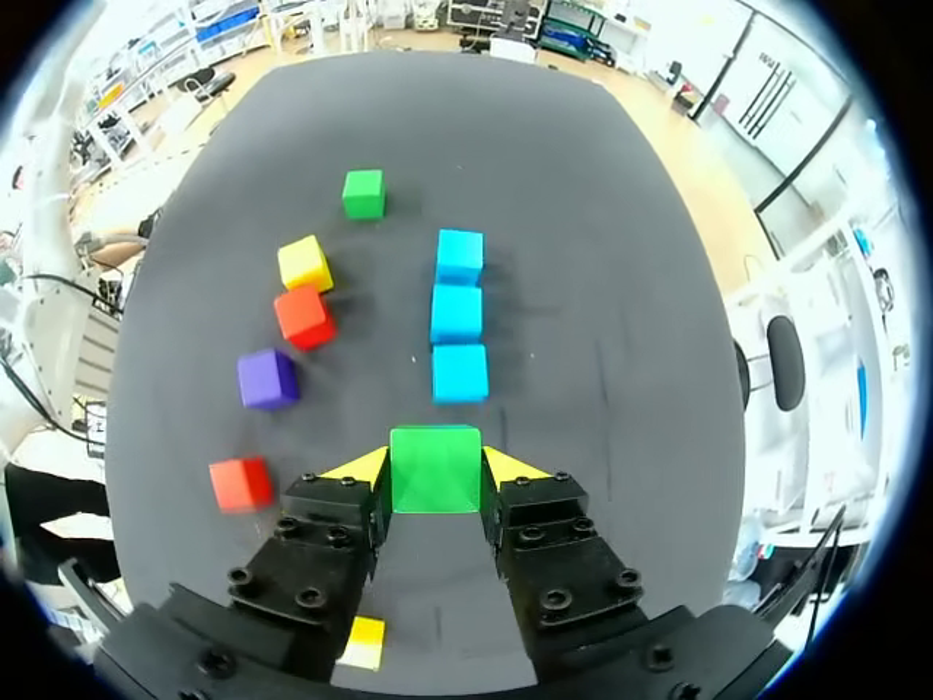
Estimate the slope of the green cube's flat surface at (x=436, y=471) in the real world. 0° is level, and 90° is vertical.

4 deg

